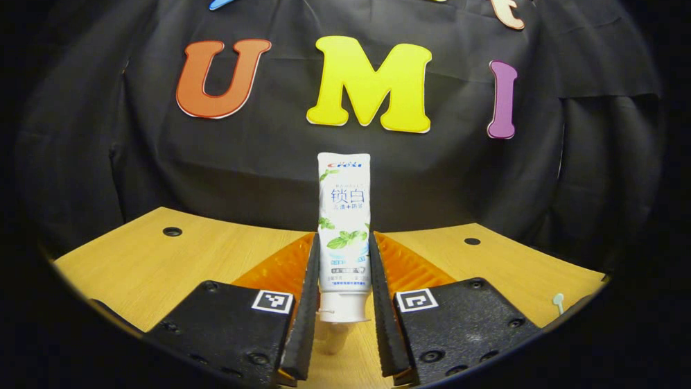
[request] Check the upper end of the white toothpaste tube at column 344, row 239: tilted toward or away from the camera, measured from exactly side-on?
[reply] Away
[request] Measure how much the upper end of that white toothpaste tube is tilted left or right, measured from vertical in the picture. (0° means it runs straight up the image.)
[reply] 0 deg
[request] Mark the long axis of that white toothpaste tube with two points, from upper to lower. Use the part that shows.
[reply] column 345, row 152 and column 344, row 322
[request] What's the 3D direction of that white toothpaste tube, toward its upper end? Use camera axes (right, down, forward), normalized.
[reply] x=0.00, y=-0.92, z=0.39
